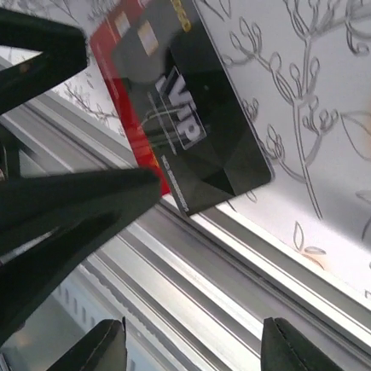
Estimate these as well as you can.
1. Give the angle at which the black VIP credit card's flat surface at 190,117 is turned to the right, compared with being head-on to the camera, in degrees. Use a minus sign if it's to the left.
-42
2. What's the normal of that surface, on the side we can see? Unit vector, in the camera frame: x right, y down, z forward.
[-0.67, 0.26, -0.69]
